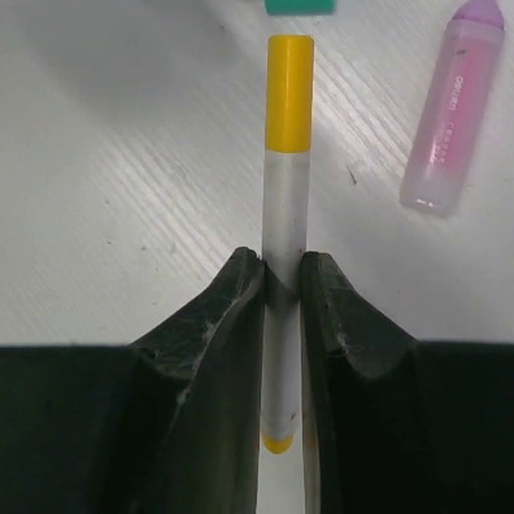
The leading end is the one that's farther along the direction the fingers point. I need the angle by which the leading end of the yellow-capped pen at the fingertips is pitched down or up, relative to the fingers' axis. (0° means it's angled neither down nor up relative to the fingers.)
49° up

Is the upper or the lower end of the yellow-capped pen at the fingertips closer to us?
Upper

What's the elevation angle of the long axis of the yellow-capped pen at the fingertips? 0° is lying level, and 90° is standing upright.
9°

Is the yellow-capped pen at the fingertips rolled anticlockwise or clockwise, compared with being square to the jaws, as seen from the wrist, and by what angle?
2° clockwise

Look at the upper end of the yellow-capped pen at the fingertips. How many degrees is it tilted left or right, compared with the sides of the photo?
2° right

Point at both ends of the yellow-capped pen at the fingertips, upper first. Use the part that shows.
(x=291, y=35) and (x=278, y=453)

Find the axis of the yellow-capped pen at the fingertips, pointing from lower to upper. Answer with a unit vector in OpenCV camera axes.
(0.02, -0.96, -0.27)

